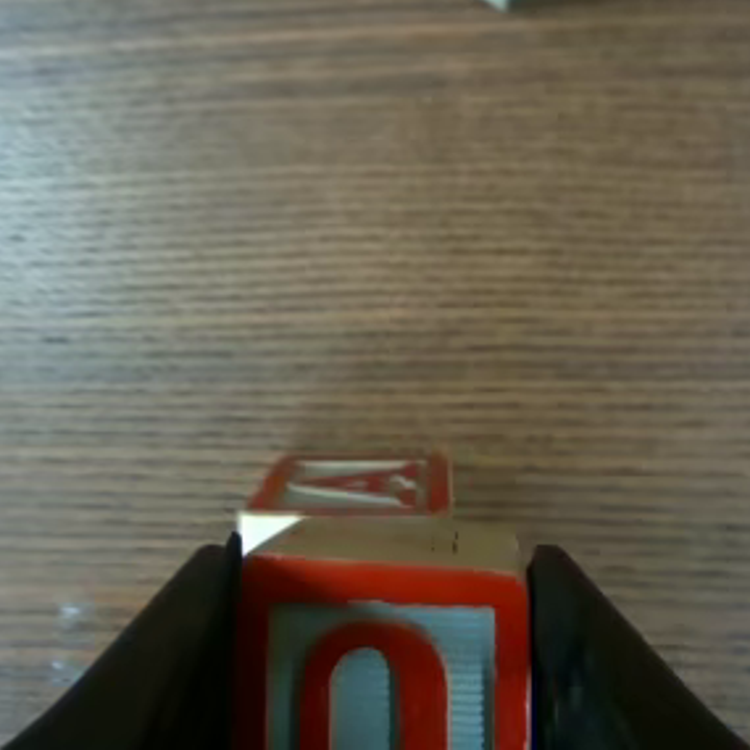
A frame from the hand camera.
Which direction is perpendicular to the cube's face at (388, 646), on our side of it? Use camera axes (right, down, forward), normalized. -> x=-0.02, y=0.16, z=-0.99
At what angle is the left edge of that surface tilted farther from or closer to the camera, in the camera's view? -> Farther by 1°.
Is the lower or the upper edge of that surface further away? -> Lower.
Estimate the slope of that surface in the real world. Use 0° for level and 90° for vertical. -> 4°.
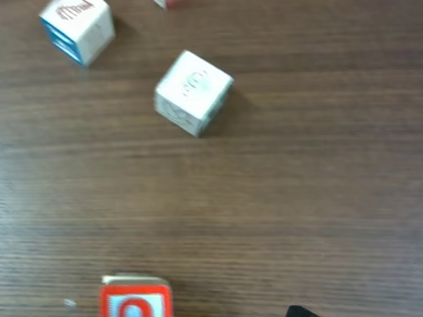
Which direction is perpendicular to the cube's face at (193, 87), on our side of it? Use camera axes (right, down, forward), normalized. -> x=0.10, y=-0.26, z=-0.96
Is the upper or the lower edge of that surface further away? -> Upper.
